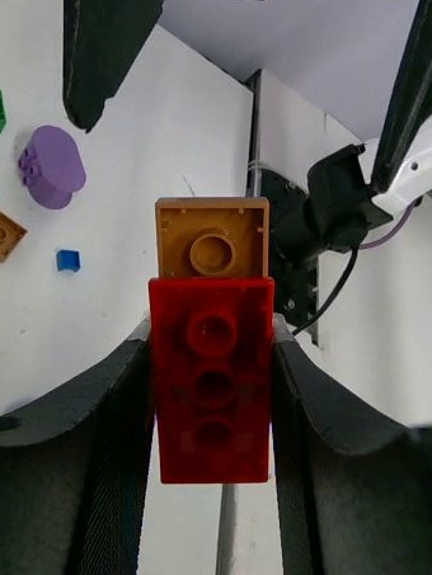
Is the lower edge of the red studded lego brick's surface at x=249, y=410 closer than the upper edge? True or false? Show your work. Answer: Normal (right, down, forward): [-0.01, 0.33, -0.94]
Result: False
